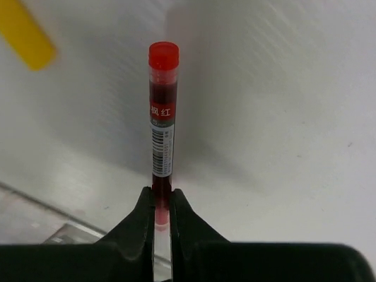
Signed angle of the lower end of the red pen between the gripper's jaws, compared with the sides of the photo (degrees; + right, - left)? -1
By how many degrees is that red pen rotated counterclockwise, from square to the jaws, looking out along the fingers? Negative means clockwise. -1
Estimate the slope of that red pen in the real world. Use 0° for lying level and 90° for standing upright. 0 degrees
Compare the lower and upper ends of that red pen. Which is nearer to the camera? the upper end
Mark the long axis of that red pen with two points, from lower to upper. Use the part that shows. (160, 225) and (163, 41)
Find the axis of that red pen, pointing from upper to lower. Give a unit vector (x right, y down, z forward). (-0.08, 0.69, 0.72)
